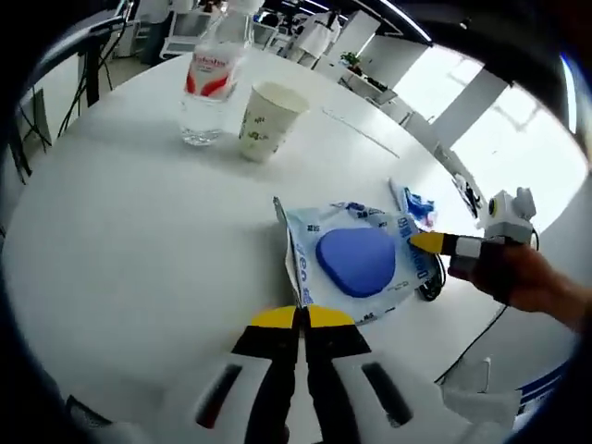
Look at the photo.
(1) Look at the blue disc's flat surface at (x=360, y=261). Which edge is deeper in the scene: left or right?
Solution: right
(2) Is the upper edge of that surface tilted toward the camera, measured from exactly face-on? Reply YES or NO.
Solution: NO
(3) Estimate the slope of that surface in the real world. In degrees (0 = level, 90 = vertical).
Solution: 7°
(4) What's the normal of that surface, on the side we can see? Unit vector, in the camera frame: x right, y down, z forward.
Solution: x=0.34, y=-0.46, z=-0.82
